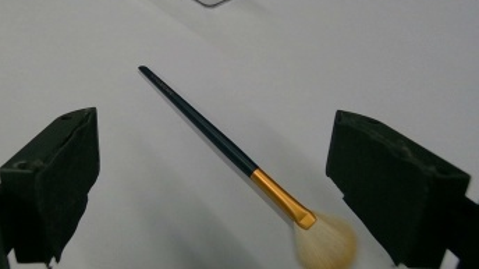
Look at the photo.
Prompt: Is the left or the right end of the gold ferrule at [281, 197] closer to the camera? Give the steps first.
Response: Ends: right [312, 225]; left [253, 172]
Axis, left to right (right, down, forward): (0.70, 0.59, -0.40)
Result: Right.

